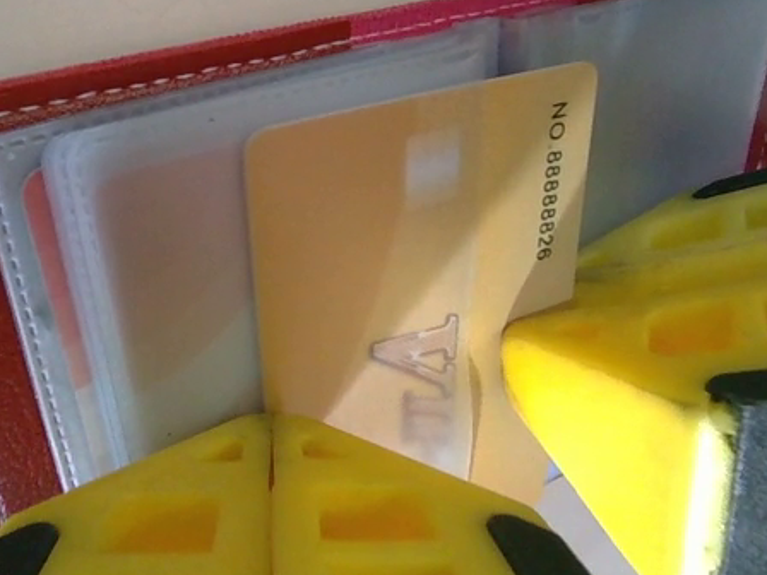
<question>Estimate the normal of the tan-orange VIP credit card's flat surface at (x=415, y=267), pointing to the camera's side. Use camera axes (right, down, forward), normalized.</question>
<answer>x=0.56, y=0.44, z=-0.70</answer>
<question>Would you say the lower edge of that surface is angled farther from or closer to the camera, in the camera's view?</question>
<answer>farther</answer>
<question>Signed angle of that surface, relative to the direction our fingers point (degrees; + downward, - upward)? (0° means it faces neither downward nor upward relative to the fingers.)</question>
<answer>-3</answer>
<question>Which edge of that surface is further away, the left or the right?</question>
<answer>right</answer>
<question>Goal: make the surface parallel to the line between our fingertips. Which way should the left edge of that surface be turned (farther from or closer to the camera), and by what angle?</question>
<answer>turn it farther from the camera by 26 degrees</answer>
